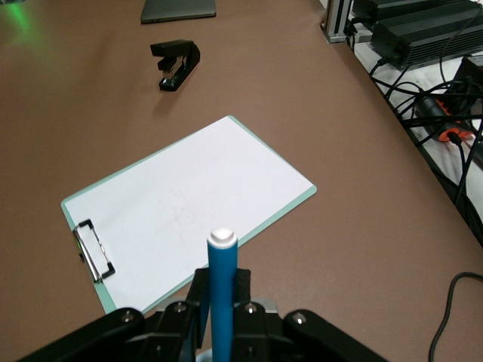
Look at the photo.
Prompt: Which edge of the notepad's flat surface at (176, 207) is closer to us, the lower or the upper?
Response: The lower edge

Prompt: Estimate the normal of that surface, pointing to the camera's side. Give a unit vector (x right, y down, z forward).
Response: [-0.05, -0.63, -0.77]

